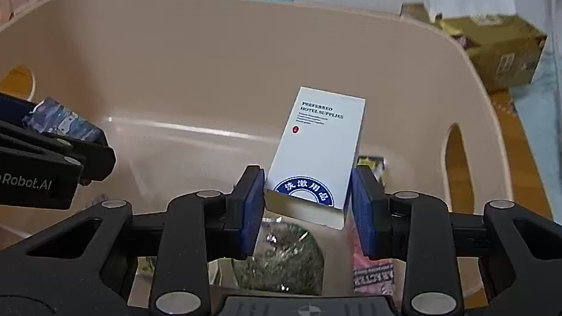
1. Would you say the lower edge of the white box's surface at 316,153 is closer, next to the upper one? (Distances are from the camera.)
Yes.
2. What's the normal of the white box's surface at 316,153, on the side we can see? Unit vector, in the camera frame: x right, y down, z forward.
[0.00, -0.64, -0.77]
